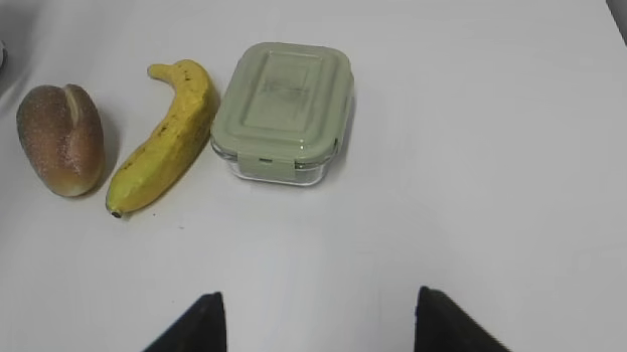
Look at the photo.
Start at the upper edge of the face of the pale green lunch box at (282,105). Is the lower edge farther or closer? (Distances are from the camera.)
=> closer
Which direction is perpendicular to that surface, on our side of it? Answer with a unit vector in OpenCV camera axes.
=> x=-0.02, y=-0.64, z=-0.77
